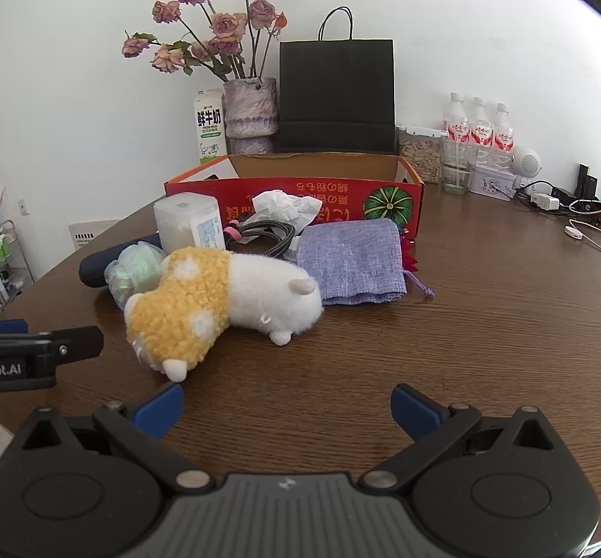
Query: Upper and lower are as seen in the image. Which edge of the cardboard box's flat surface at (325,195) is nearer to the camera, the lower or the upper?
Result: Upper.
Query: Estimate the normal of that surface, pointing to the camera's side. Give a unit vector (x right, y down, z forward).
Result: [-0.18, 0.53, -0.83]
